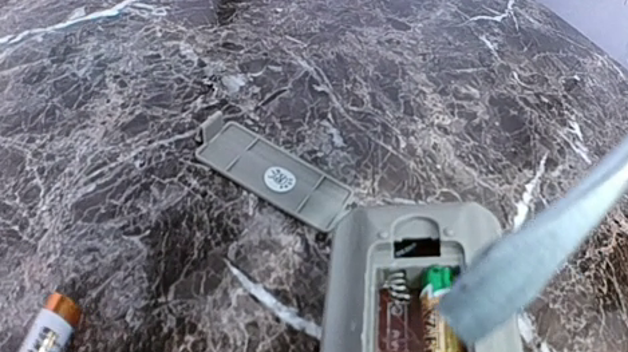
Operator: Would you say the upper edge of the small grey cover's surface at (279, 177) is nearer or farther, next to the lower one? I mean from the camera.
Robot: Farther.
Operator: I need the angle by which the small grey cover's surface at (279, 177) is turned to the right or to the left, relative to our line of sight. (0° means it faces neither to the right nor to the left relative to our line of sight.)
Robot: 16° to the right.
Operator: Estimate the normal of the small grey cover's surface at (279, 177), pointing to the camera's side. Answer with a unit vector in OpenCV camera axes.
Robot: [0.26, -0.66, -0.71]
